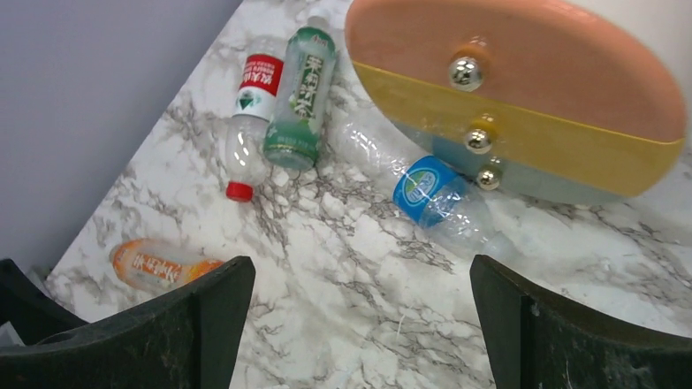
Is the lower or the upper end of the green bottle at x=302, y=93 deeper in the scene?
the upper end
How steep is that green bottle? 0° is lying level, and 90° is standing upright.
0°
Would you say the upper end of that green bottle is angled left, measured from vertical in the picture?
no
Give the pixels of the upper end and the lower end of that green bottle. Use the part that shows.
x=318, y=11 and x=288, y=168
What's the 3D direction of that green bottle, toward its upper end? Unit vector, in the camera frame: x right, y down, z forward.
[0.14, -0.94, 0.30]
